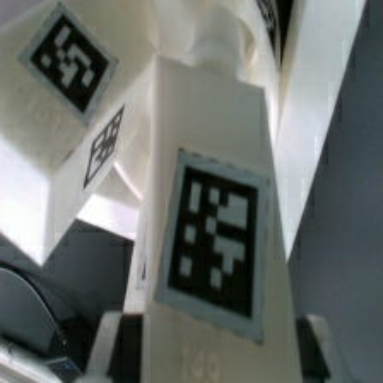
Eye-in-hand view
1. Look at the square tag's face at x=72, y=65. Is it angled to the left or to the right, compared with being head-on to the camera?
to the right
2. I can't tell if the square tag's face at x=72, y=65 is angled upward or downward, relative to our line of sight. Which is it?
upward
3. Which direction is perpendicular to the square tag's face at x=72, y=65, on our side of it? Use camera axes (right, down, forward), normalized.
x=0.44, y=-0.53, z=-0.72
